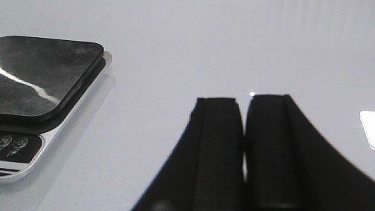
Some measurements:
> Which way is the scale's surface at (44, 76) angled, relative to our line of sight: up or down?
up
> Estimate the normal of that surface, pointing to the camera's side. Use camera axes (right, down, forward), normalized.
(-0.01, -0.78, -0.62)
